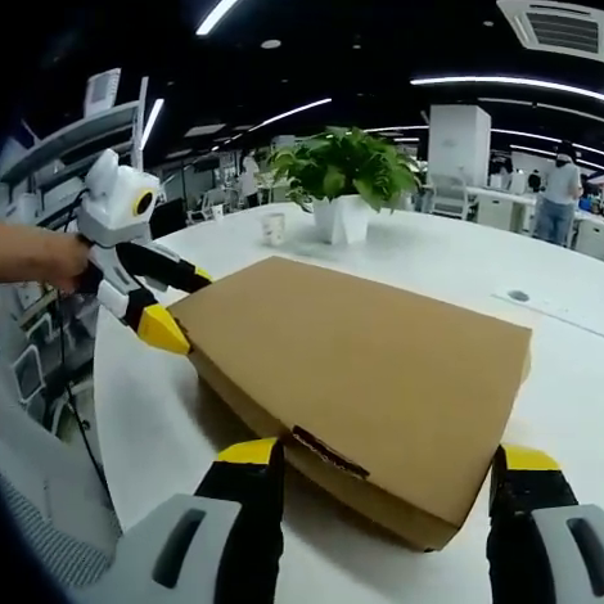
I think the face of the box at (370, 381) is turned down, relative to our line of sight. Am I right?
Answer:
No.
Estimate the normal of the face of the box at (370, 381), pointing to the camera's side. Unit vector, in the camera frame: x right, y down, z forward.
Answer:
(-0.15, -0.88, -0.45)
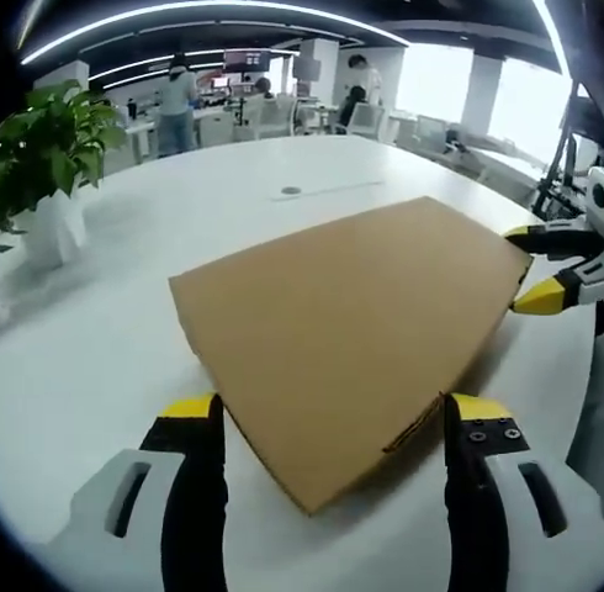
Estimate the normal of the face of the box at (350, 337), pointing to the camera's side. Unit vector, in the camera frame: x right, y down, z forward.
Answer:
(0.03, -0.70, -0.71)
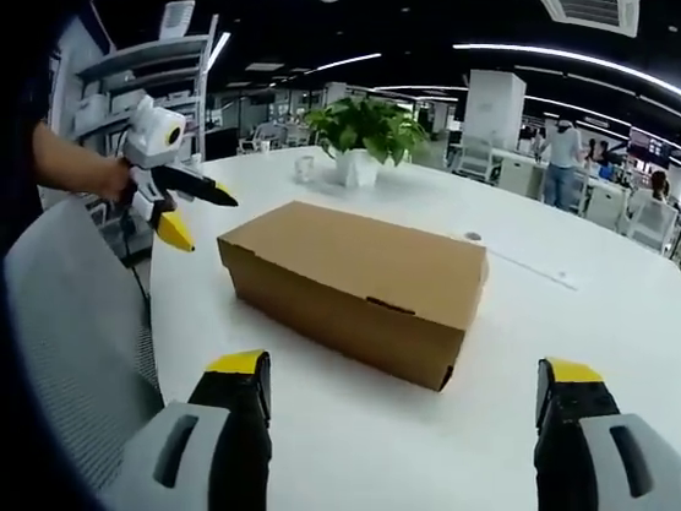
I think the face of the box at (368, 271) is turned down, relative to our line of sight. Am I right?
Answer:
No.
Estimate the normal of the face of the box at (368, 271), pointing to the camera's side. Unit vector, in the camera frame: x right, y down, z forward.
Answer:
(-0.02, -0.87, -0.50)
